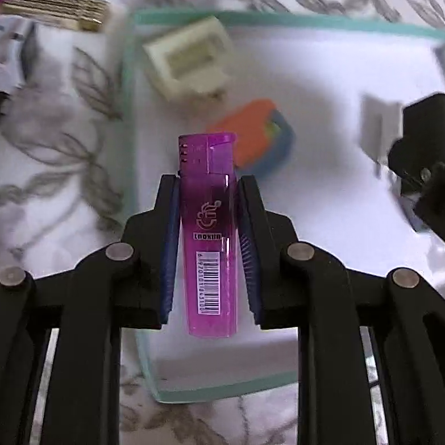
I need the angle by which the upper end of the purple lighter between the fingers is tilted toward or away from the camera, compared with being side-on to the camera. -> 18 degrees toward
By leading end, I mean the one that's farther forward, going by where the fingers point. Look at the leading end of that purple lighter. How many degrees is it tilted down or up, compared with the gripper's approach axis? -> 68 degrees up
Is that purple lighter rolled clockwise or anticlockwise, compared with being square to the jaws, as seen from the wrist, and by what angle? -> 4 degrees anticlockwise
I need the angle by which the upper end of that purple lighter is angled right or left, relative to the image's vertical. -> 3 degrees left
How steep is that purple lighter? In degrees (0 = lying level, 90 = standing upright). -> 17 degrees
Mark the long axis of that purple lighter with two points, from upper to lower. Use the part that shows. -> (203, 133) and (215, 337)
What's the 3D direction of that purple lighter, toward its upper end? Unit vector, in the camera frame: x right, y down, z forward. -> x=-0.05, y=-0.97, z=-0.25
